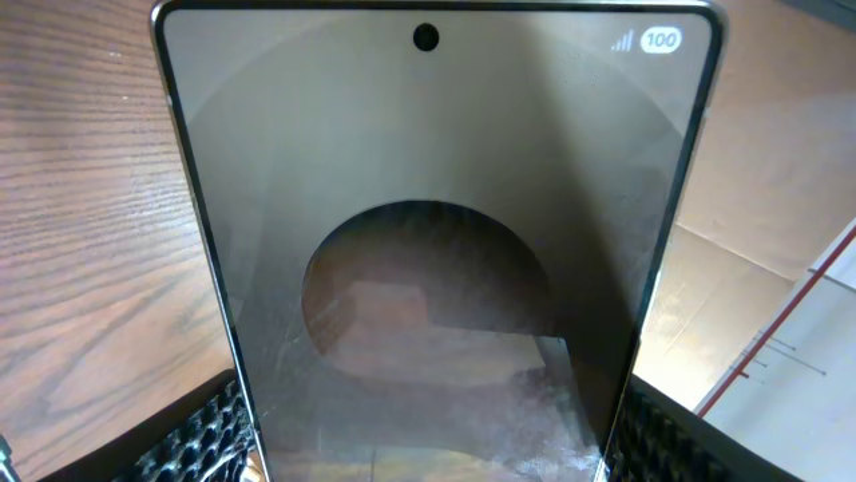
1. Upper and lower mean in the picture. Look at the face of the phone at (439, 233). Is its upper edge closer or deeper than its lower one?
Closer
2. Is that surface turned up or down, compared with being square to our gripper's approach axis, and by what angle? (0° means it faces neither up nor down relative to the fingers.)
0°
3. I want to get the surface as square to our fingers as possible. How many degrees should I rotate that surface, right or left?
Turn it right by 2°
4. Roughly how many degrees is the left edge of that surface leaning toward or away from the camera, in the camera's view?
Away by 1°
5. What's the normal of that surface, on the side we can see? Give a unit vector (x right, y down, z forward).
x=-0.04, y=0.43, z=-0.90
